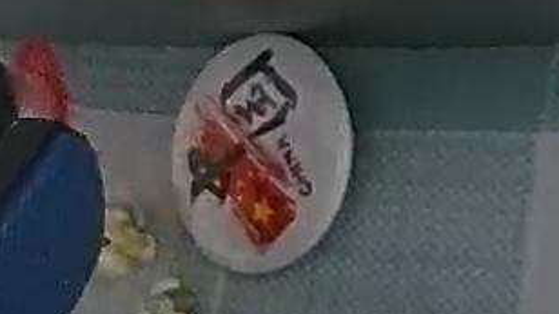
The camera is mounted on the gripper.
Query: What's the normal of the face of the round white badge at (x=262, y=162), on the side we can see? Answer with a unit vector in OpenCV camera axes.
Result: x=-0.67, y=-0.13, z=-0.73
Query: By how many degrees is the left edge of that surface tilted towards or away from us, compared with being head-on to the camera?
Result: Away by 43°.
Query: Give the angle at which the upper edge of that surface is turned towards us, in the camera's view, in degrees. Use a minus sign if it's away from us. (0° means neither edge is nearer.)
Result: -10
